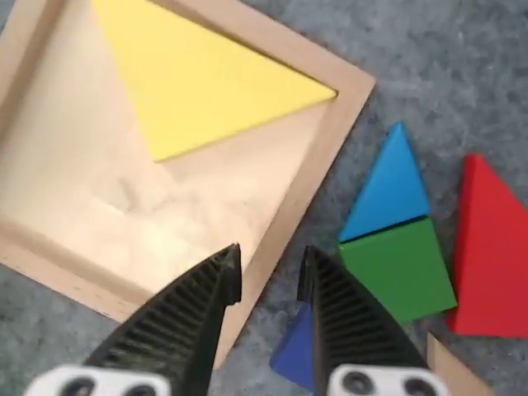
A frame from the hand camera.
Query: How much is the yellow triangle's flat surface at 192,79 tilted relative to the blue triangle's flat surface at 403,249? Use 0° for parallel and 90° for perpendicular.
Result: 10°
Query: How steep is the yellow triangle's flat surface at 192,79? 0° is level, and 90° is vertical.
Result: 6°
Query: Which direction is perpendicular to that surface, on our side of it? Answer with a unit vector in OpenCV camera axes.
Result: (-0.03, -0.01, -1.00)
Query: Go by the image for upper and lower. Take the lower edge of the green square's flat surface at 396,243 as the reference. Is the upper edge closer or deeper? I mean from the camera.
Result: Closer
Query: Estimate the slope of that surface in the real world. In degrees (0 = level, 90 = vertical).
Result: 5°
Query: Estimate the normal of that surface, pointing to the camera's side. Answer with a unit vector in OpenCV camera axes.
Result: (-0.05, 0.15, -0.99)
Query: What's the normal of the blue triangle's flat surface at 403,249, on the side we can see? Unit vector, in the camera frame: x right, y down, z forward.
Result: (-0.05, 0.16, -0.99)
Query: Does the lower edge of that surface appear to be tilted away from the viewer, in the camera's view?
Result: Yes
